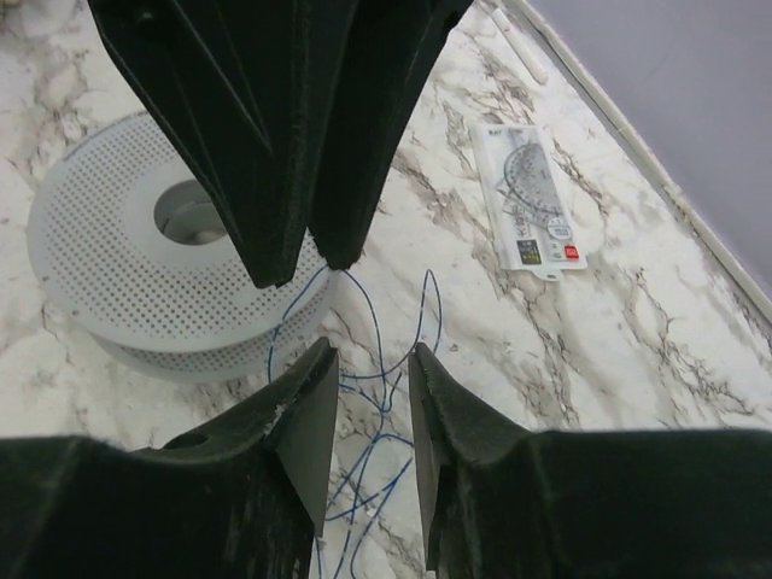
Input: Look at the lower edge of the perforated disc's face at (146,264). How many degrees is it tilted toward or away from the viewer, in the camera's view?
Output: toward the viewer by 30°
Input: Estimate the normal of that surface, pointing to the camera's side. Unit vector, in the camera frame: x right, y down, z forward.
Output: [0.15, -0.45, -0.88]
